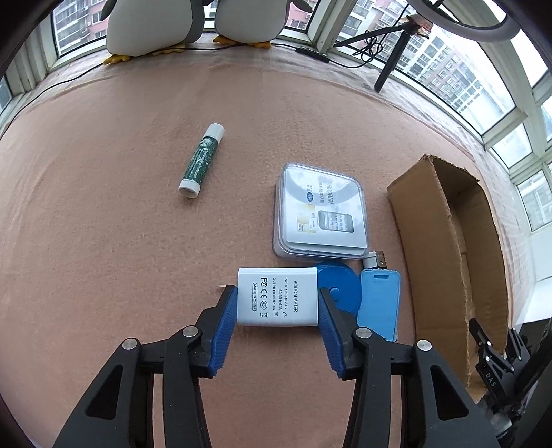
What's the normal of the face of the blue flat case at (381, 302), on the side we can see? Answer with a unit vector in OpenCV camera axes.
x=-0.07, y=-0.33, z=-0.94
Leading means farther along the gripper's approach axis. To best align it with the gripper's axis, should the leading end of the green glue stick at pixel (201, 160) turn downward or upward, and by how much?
Turn it 52 deg downward
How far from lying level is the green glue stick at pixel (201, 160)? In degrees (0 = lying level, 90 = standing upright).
1 deg
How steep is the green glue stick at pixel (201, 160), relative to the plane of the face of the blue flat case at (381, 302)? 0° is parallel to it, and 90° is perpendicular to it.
7 deg
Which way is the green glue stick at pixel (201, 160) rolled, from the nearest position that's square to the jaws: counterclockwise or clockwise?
Clockwise
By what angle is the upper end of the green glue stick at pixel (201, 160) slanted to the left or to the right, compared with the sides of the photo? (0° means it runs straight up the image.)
25 deg to the right
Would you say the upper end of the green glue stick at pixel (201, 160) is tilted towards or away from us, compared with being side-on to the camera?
Away from us
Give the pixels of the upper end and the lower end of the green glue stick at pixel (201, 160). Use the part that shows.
(219, 124) and (185, 197)
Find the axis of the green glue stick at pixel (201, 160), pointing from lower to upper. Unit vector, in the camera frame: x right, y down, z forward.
x=0.15, y=-0.89, z=0.42
